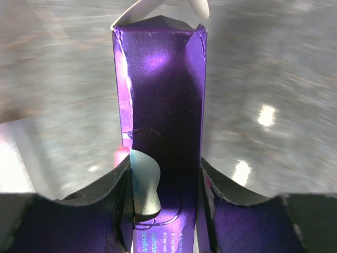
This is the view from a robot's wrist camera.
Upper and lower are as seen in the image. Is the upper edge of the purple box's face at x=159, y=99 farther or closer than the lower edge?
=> Closer
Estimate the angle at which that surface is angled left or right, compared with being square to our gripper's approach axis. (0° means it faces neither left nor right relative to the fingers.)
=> Left by 1°
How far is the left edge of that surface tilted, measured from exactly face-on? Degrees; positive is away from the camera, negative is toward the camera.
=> 3
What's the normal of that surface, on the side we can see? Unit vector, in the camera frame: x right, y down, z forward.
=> [-0.01, 0.38, -0.92]
